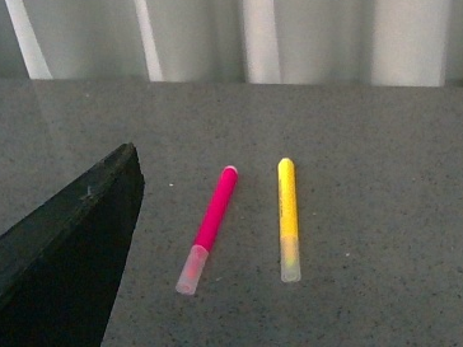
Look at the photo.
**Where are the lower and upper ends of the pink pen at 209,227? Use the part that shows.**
182,294 and 233,166

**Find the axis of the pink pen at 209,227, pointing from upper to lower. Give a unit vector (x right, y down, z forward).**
(-0.26, 0.66, -0.70)

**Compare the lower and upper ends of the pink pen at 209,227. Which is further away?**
the upper end

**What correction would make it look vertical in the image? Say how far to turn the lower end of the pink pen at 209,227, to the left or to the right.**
turn it 22 deg to the right

